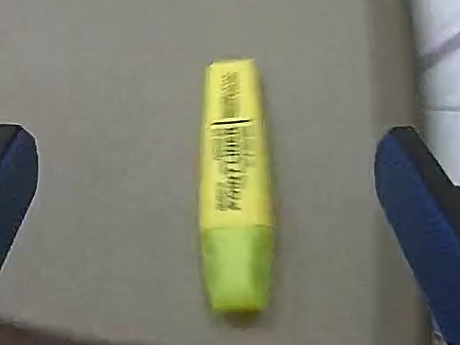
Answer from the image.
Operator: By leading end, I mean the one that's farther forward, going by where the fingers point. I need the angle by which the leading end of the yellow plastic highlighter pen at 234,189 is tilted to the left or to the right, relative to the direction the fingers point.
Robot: 0°.
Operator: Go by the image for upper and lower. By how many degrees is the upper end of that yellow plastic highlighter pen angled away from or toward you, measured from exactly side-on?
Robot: 24° away.
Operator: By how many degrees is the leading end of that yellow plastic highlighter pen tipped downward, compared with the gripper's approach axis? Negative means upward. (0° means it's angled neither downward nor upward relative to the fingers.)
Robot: -32
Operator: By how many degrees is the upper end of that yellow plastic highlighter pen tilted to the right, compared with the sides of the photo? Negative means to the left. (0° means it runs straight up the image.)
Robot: -1
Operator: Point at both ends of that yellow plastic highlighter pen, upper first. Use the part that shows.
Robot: 231,59 and 237,317
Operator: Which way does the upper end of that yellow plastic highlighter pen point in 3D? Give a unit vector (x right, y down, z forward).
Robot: x=-0.02, y=-0.91, z=0.41
